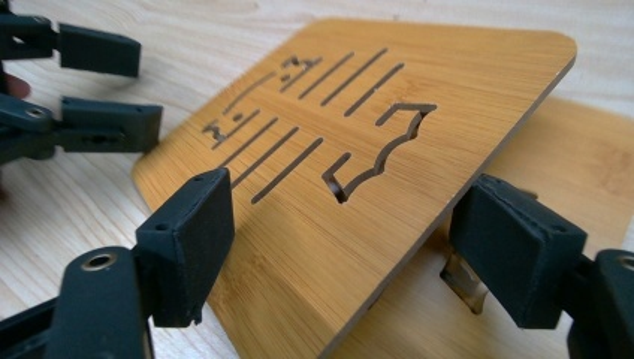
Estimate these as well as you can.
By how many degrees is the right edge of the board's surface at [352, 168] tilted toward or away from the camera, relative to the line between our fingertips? Toward by 20°
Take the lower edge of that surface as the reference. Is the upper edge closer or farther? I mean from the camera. Farther
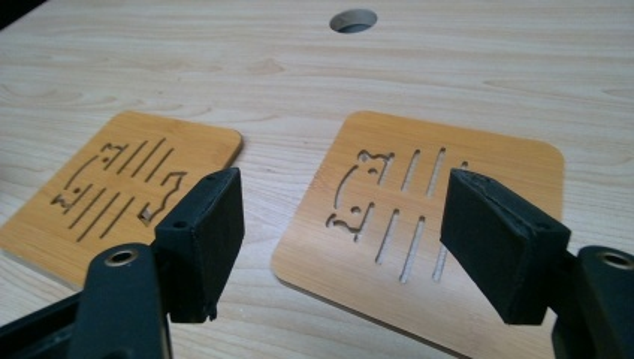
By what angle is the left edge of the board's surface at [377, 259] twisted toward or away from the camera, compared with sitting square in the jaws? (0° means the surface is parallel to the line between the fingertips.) Away by 10°
